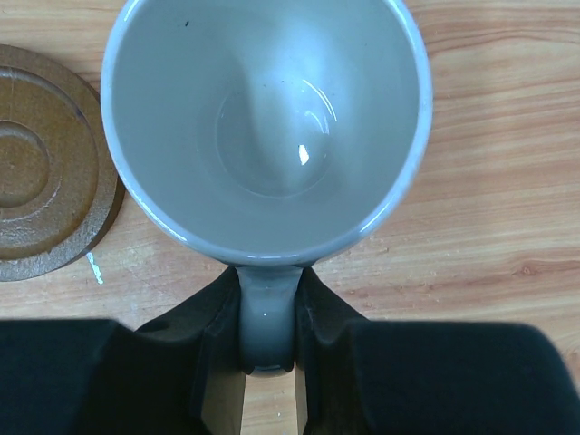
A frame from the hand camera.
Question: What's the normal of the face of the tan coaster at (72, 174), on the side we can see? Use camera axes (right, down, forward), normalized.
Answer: (0.05, 0.07, -1.00)

